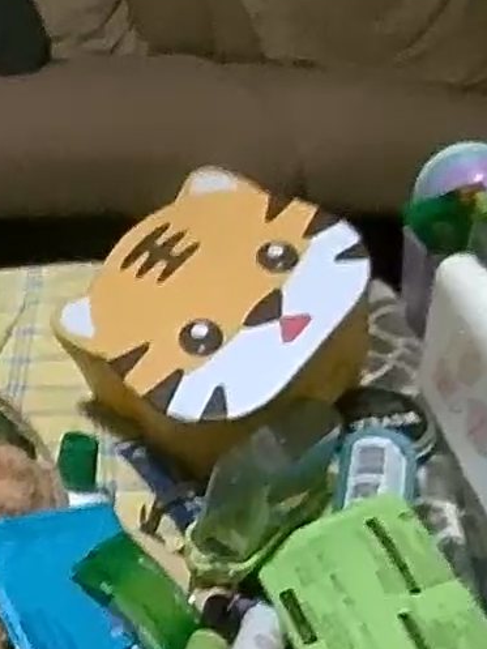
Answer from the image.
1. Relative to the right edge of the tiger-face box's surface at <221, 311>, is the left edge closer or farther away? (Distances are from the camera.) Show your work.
Normal (right, down, forward): [-0.12, -0.62, -0.77]
Result: Farther away.
